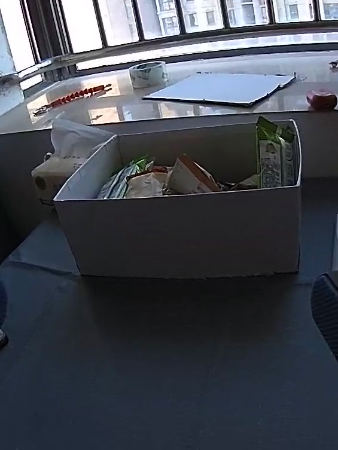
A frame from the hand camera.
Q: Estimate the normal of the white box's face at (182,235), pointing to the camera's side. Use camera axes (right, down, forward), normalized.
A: (-0.18, 0.58, -0.80)
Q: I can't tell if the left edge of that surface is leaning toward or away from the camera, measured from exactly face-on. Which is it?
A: away
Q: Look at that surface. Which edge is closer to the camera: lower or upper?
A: upper
